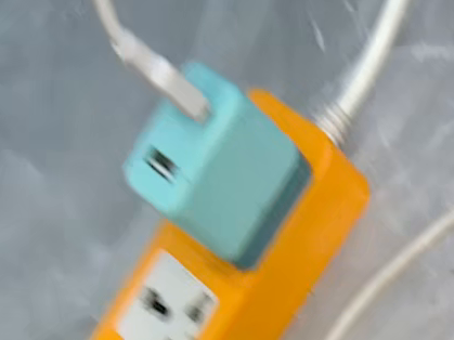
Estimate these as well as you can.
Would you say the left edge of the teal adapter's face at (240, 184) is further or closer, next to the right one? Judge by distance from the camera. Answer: closer
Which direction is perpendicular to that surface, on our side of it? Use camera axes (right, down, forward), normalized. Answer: (0.59, 0.37, -0.72)
